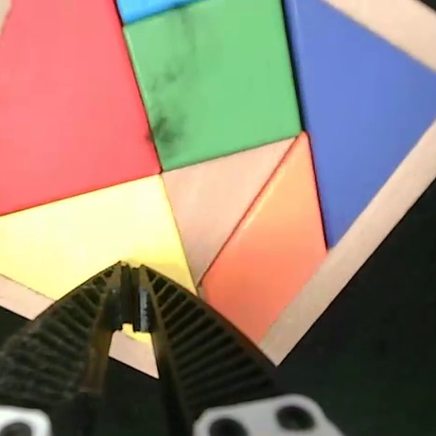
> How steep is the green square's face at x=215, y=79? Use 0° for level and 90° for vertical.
2 degrees.
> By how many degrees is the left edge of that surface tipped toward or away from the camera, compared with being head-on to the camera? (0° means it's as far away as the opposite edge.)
Toward by 4 degrees.
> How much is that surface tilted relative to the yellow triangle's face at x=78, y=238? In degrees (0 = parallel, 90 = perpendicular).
2 degrees.
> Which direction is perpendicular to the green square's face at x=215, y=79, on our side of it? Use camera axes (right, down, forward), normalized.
(0.08, 0.34, -0.94)
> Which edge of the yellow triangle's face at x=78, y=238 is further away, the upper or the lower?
Lower.
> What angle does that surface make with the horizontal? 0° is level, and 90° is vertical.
0 degrees.
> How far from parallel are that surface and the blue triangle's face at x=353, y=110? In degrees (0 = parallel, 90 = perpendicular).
1 degree.
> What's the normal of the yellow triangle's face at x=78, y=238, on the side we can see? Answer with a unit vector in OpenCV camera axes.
(0.09, 0.37, -0.92)
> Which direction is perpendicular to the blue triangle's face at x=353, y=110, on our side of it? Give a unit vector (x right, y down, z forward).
(0.09, 0.35, -0.93)
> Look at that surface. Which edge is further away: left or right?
Right.
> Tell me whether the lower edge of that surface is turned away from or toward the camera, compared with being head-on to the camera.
Away.
